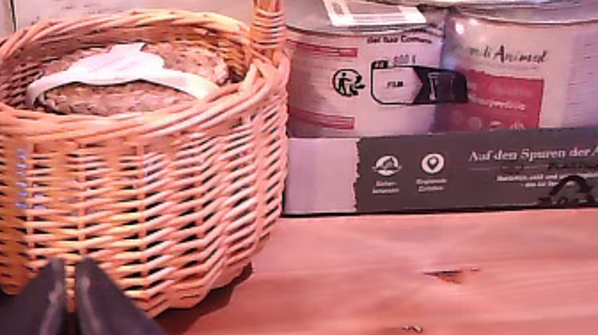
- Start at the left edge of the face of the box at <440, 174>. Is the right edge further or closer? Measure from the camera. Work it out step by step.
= Normal (right, down, forward): x=0.18, y=0.39, z=-0.90
Result: Further
